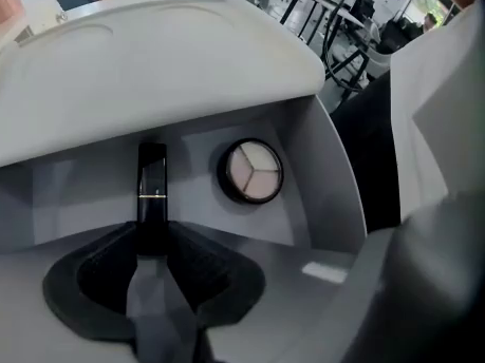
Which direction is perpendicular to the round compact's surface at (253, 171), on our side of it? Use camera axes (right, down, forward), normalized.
x=0.46, y=-0.15, z=-0.88
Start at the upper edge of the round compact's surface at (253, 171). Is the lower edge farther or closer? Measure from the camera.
closer
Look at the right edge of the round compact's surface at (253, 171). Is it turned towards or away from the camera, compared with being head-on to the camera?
away from the camera
